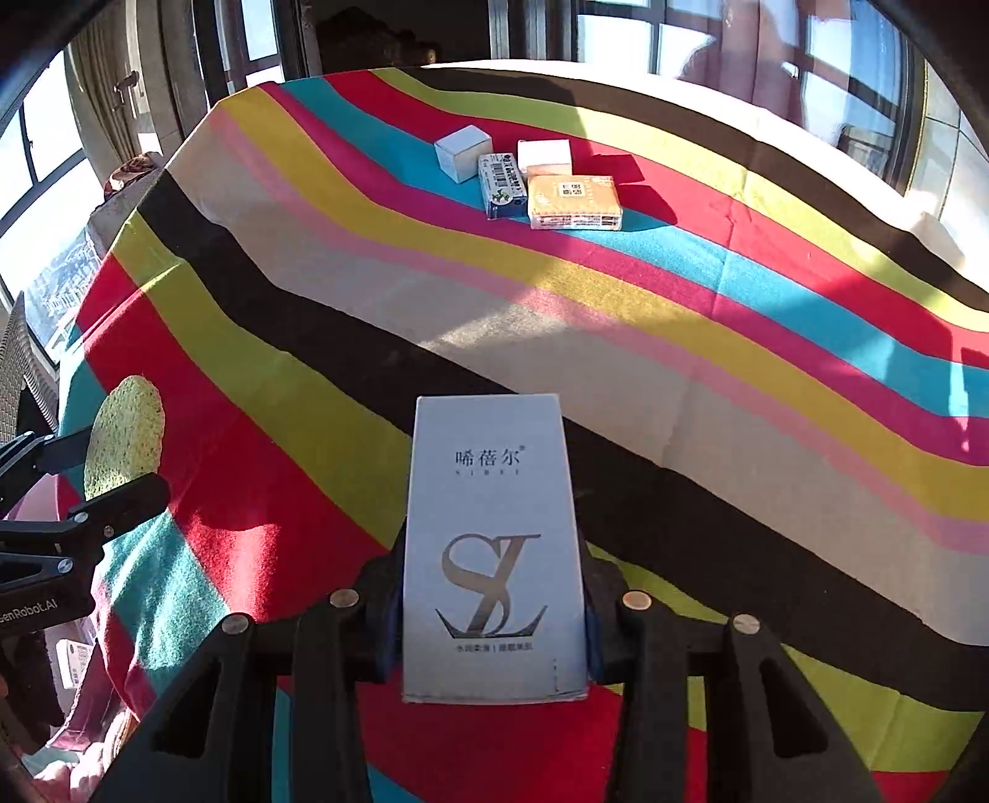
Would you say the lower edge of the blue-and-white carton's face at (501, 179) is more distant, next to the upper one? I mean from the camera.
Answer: no
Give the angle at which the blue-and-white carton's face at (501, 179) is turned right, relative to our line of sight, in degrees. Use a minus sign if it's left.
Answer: -2
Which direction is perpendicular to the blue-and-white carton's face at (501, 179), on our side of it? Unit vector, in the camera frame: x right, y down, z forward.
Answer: x=-0.04, y=-0.32, z=-0.95
